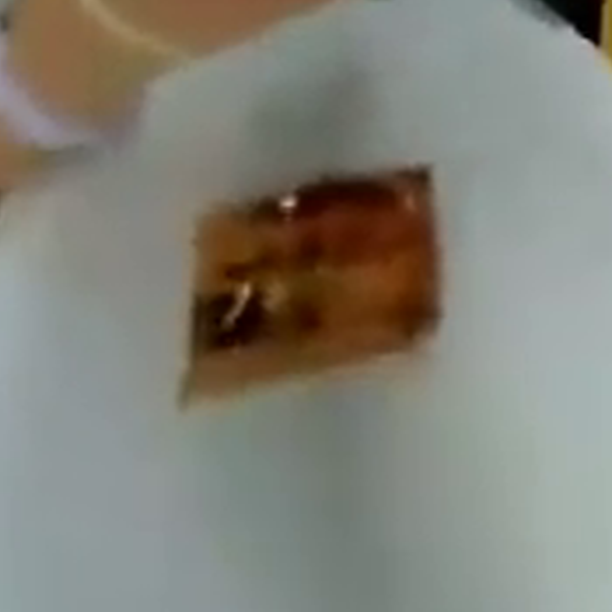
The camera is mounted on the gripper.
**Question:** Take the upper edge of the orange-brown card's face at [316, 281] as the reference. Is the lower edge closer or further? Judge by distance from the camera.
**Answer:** closer

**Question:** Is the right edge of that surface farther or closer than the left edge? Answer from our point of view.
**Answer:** closer

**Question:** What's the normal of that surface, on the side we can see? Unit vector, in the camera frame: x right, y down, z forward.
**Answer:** (-0.32, -0.55, -0.78)

